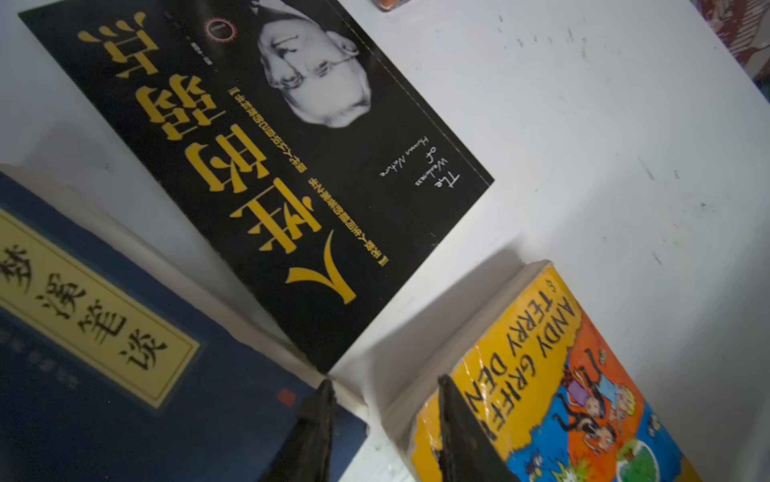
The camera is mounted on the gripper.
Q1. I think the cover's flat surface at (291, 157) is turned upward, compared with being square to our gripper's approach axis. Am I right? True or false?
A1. True.

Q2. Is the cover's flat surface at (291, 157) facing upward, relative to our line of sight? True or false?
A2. True.

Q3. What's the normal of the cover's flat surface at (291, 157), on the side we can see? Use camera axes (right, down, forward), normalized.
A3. [0.22, -0.25, -0.94]

